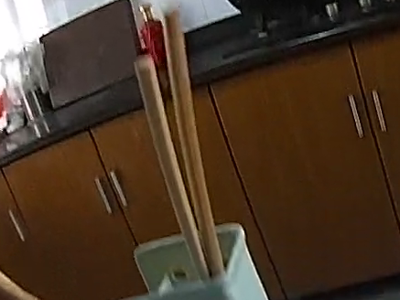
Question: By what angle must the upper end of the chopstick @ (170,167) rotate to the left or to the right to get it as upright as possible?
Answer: Turn it 4° left.

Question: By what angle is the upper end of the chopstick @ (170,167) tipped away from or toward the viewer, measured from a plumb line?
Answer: 27° toward.

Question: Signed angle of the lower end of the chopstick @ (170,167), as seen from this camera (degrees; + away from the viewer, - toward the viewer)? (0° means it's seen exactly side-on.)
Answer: 41

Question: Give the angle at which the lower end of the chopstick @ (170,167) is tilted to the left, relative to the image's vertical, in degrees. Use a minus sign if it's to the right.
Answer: -16

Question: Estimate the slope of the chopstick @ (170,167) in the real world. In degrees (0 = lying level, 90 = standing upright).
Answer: 63°.

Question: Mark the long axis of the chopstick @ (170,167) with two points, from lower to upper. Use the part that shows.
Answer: (205,278) and (142,55)

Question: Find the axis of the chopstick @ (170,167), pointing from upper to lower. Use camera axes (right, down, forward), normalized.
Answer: x=0.19, y=0.76, z=0.62

